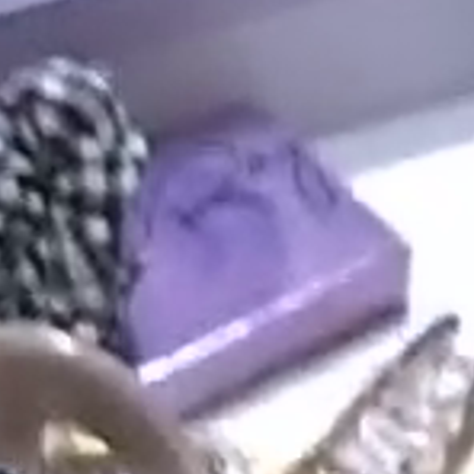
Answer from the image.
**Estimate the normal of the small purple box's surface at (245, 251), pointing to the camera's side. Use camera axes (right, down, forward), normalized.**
x=-0.01, y=-0.70, z=-0.71

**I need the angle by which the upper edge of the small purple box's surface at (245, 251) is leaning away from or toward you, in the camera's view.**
Away by 44 deg

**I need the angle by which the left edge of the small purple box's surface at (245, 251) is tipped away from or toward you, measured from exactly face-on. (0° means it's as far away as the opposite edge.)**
Away by 1 deg

